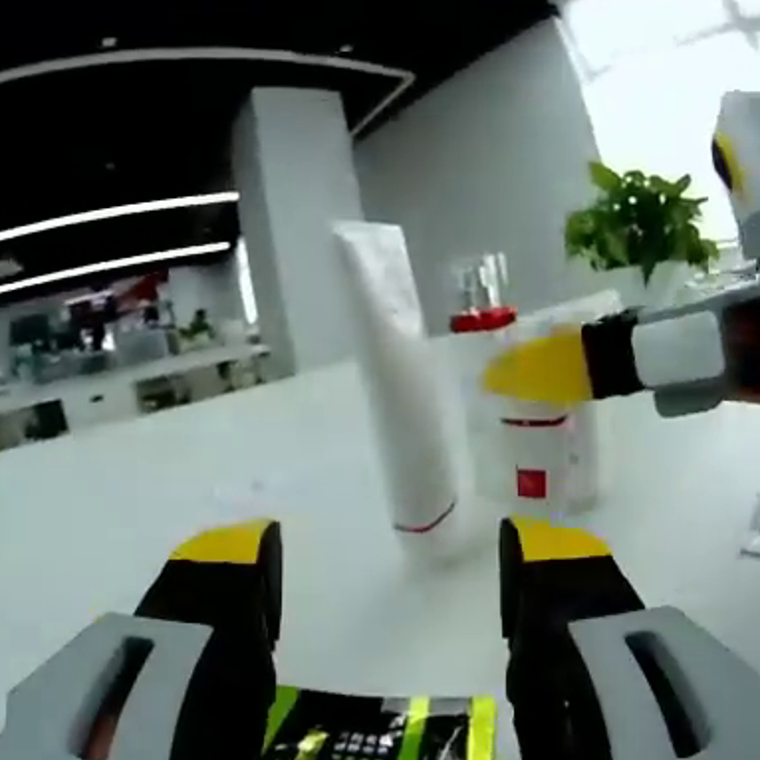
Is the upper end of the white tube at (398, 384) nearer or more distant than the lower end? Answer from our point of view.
nearer
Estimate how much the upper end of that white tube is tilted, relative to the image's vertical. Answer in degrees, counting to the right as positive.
-11
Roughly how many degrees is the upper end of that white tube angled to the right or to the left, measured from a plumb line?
0°
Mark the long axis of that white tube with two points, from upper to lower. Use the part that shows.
(366, 216) and (430, 550)
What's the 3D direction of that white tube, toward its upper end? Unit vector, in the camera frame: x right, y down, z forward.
[-0.19, -0.96, -0.19]
